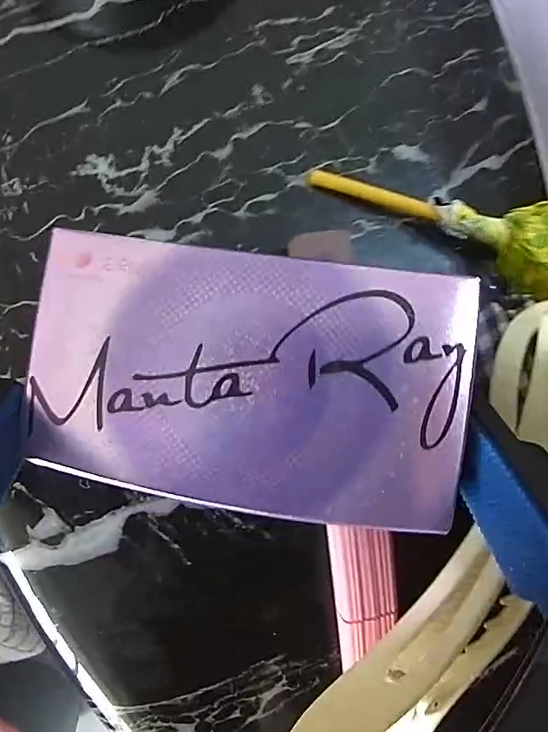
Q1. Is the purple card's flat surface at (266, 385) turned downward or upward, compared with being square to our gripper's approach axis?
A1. up

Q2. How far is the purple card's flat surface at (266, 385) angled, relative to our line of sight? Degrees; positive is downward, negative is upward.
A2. 3

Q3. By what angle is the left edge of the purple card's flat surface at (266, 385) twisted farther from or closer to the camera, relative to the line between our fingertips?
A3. farther by 9 degrees

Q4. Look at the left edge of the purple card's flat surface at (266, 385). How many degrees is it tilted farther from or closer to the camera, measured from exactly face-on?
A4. farther by 4 degrees

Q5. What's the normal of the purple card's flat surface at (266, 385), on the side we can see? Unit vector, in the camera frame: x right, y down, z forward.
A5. x=-0.06, y=0.01, z=-1.00

